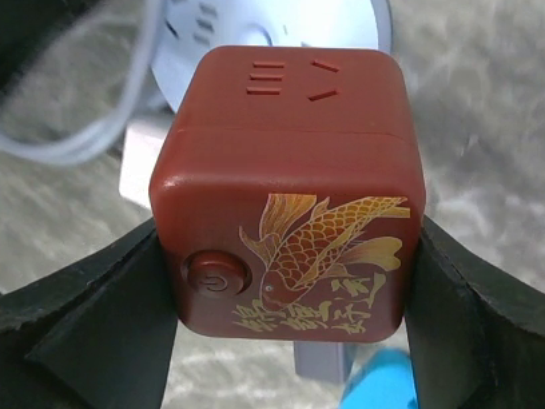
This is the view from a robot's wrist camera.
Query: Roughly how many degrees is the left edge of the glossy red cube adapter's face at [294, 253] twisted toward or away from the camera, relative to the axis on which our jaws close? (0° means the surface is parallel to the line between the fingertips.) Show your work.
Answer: Normal (right, down, forward): x=-0.09, y=0.68, z=-0.73
Line between the fingertips: x=1.00, y=0.01, z=-0.08
Result: 2° away
